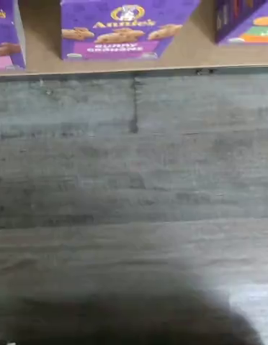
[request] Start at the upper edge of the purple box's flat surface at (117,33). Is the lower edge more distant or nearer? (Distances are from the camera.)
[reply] more distant
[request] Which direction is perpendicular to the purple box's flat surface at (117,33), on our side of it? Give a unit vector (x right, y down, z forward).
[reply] x=0.02, y=1.00, z=-0.04
